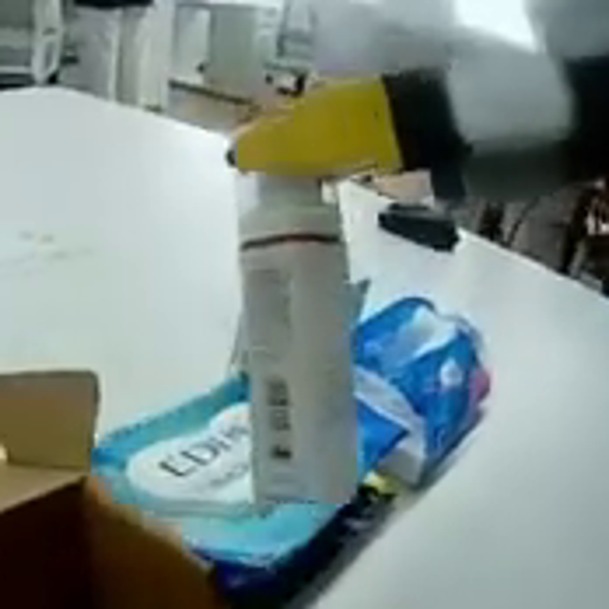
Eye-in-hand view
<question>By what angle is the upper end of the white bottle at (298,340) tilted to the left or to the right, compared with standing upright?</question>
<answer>to the left by 19°</answer>
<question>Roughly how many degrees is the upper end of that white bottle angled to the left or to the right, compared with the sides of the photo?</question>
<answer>to the left by 4°</answer>
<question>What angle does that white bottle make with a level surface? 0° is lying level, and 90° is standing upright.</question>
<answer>61°</answer>
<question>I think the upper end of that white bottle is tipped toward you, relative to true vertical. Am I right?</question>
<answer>no</answer>
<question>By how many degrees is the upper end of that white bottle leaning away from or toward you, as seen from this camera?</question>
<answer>toward me by 4°</answer>
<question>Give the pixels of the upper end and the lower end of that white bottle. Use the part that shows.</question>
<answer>(283,174) and (304,507)</answer>
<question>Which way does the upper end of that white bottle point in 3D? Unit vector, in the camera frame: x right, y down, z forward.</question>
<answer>[-0.07, -1.00, -0.02]</answer>
